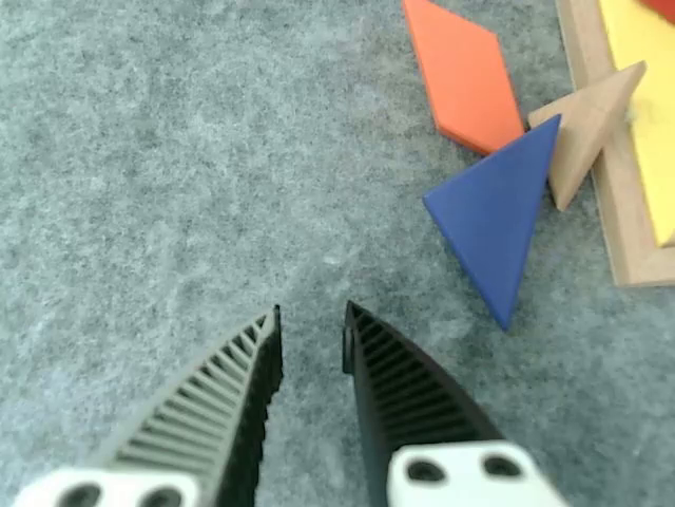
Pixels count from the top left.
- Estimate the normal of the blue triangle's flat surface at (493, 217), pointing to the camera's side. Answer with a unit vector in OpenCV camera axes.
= [-0.18, -0.06, -0.98]
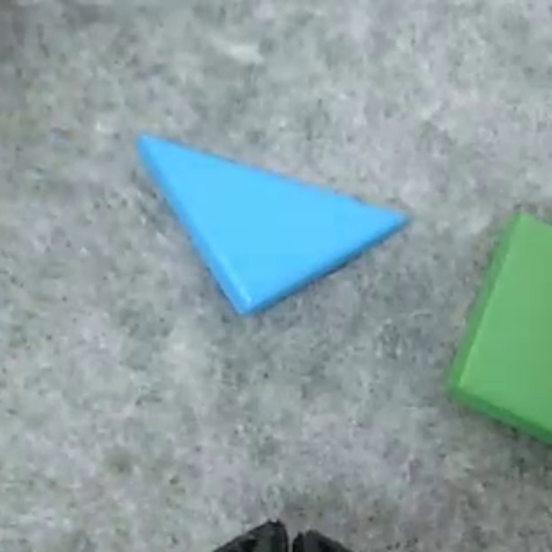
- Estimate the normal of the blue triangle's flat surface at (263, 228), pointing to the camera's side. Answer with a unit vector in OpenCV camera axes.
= [0.14, -0.30, -0.94]
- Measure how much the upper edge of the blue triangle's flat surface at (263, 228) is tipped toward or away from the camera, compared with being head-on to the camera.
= Away from the camera by 21 deg.
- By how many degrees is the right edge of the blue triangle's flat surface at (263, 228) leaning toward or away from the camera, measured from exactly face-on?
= Away from the camera by 8 deg.
